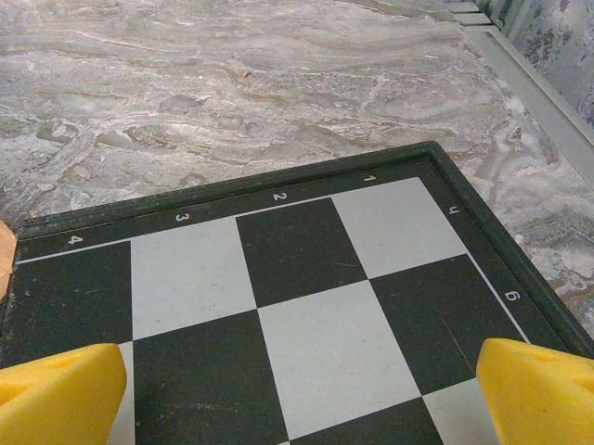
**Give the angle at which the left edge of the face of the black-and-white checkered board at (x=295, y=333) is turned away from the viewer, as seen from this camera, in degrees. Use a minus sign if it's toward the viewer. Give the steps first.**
Normal (right, down, forward): (0.01, -0.61, -0.79)
Result: 0

